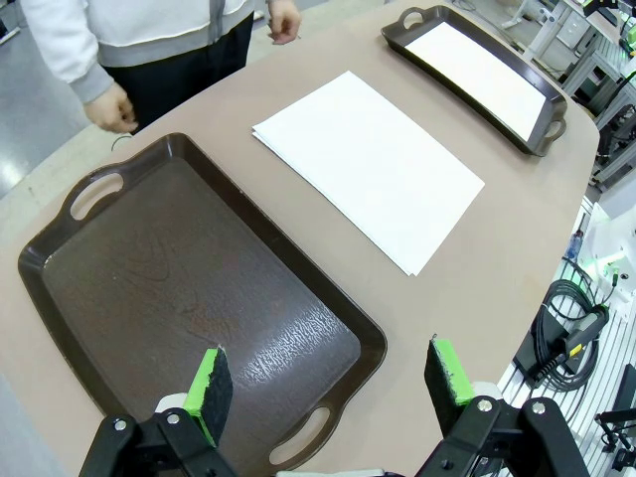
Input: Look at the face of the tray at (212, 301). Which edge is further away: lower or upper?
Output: upper
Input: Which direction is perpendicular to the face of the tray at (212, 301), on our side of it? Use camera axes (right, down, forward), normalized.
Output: (0.16, -0.38, -0.91)
